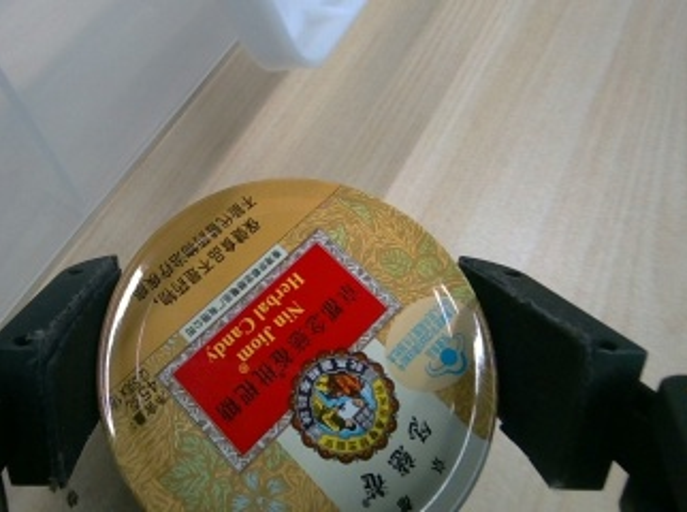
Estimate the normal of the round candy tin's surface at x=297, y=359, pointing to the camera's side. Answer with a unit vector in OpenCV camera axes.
x=0.21, y=-0.30, z=-0.93
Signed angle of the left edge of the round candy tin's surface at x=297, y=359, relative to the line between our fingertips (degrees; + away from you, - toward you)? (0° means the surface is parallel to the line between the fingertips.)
-1
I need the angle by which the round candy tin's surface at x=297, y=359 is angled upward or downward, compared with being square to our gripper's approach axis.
35 degrees up
